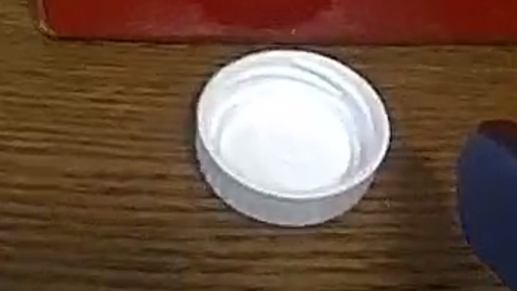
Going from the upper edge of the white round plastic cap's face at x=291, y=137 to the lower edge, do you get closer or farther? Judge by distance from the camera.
Closer.
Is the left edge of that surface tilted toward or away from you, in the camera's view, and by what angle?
10° toward.
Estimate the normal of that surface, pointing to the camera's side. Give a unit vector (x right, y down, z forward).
x=0.11, y=-0.58, z=-0.81
